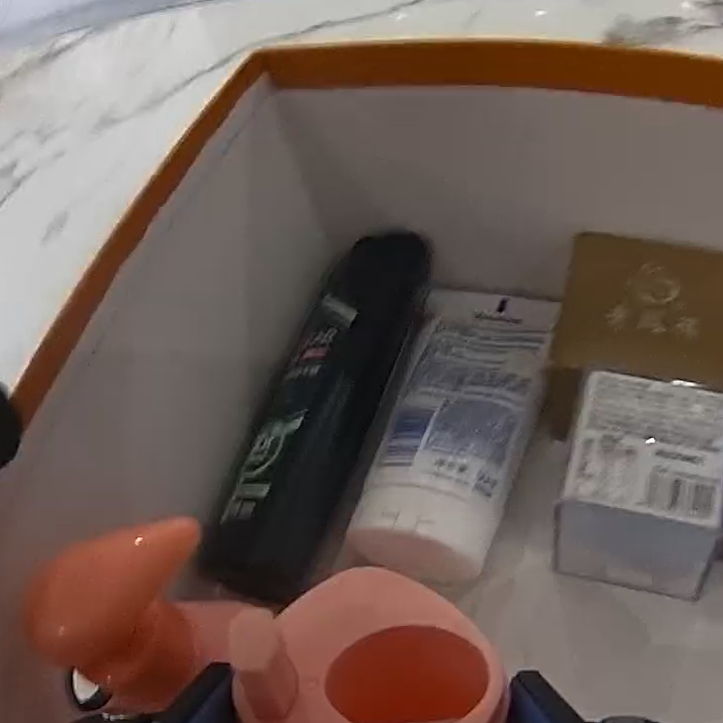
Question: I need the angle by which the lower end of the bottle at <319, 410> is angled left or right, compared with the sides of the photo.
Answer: Left by 24°.

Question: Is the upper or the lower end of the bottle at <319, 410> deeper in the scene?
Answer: Upper.

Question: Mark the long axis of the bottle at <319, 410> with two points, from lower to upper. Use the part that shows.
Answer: <240, 594> and <403, 229>

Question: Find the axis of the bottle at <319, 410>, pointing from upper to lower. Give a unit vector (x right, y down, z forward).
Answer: (-0.34, 0.79, -0.52)

